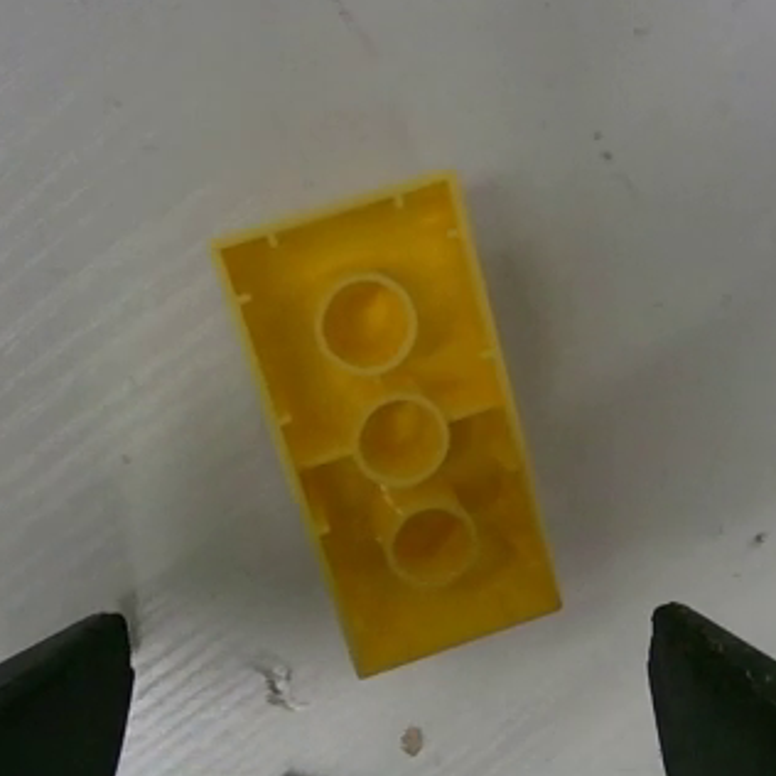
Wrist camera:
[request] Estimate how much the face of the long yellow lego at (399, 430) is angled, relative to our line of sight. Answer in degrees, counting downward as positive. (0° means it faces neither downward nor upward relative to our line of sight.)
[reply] 13
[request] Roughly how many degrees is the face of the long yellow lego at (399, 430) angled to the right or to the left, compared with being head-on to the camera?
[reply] 8° right
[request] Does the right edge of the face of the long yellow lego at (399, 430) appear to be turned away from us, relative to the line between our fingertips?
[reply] yes
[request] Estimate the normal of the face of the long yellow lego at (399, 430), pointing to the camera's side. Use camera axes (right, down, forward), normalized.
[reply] x=0.13, y=0.18, z=-0.98
